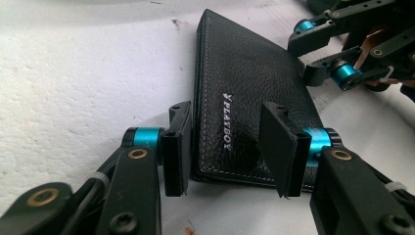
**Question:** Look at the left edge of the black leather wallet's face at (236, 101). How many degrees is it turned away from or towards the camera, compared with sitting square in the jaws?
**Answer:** 26 deg towards the camera

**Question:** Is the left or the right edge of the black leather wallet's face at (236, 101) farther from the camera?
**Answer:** the right edge

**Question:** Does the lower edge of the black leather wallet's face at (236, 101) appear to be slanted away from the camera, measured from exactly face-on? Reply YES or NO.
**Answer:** NO

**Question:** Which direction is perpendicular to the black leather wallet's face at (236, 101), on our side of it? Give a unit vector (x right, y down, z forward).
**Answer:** x=0.43, y=-0.47, z=-0.77

